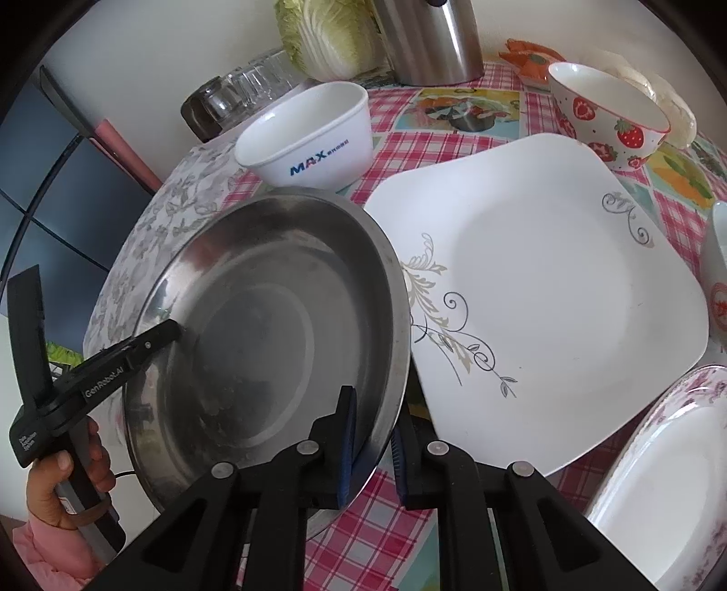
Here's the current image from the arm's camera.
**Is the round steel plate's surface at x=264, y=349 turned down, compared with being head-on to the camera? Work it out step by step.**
Normal (right, down, forward): (-0.33, -0.42, -0.84)
Result: No

